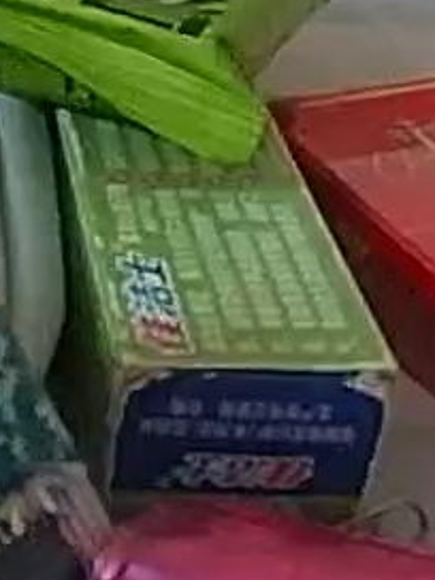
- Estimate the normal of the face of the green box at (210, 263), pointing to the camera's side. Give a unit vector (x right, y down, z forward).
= x=0.14, y=-0.85, z=-0.51
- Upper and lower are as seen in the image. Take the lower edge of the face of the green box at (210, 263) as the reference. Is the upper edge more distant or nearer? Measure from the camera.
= more distant
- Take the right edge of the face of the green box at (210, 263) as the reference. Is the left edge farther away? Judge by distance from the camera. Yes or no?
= no
